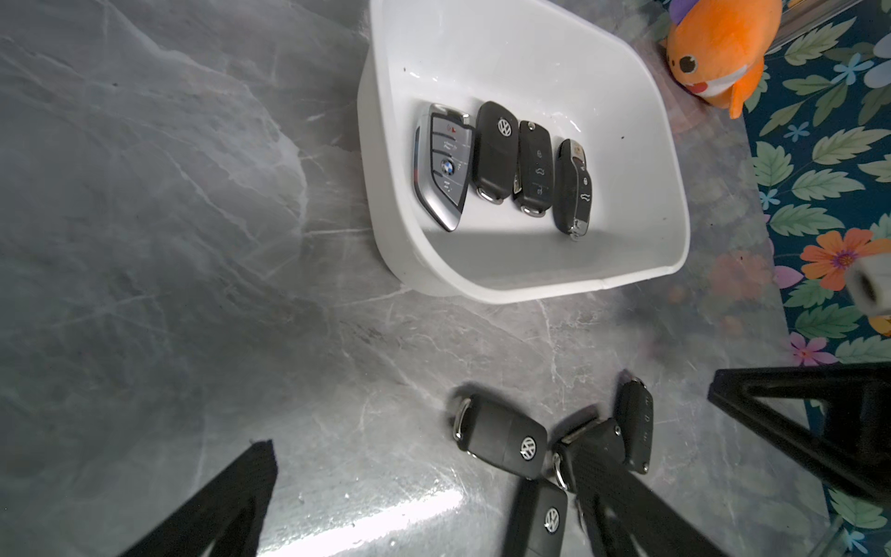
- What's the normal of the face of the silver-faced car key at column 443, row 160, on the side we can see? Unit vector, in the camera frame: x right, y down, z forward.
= [0.51, -0.13, -0.85]
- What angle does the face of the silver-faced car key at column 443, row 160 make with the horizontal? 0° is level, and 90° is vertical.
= 2°
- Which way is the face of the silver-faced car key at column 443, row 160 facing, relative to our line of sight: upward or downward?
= up
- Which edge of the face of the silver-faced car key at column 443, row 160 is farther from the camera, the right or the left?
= right
